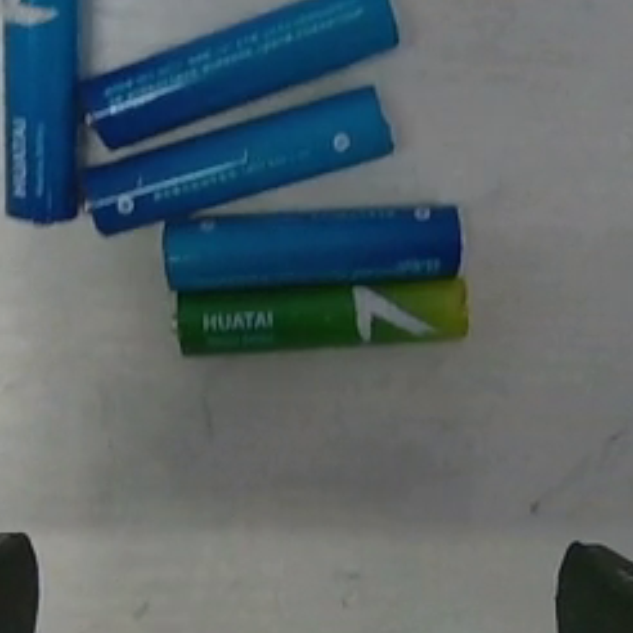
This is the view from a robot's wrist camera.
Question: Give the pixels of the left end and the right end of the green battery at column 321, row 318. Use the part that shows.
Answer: column 176, row 326 and column 467, row 309

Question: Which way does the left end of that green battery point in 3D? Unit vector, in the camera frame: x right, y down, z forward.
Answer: (-1.00, 0.06, -0.03)

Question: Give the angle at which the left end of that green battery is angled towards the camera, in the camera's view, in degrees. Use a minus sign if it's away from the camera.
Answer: 2

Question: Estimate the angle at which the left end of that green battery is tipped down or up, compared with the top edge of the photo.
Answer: 3 degrees down

